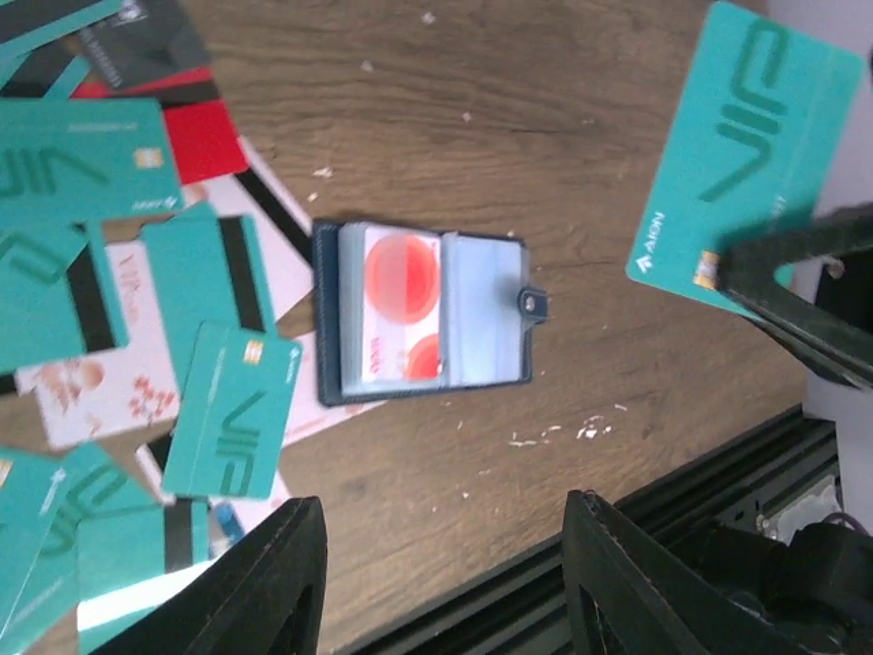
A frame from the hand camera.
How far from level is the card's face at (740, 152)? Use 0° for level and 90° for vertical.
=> 31 deg
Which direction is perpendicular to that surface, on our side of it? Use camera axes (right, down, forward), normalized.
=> [0.07, 0.12, -0.99]
